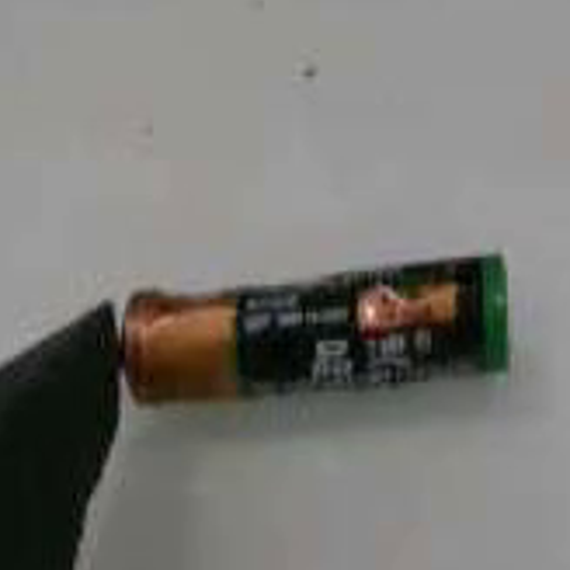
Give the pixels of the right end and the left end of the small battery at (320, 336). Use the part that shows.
(508, 315) and (123, 358)
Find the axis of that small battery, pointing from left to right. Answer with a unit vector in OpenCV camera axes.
x=0.96, y=-0.09, z=-0.25
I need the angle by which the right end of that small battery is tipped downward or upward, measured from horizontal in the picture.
up by 6°
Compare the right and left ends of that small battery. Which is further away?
left
